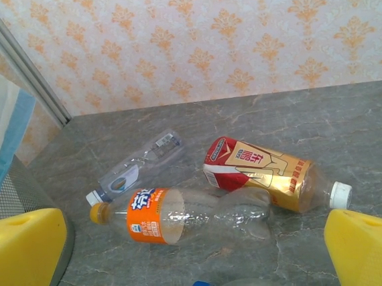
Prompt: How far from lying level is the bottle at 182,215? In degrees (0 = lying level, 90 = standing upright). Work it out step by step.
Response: Ends: right 271,214; left 90,216
Axis, left to right (right, down, forward): (0.94, -0.09, -0.32)
Up: (-0.32, -0.72, -0.61)
Result: 2 degrees

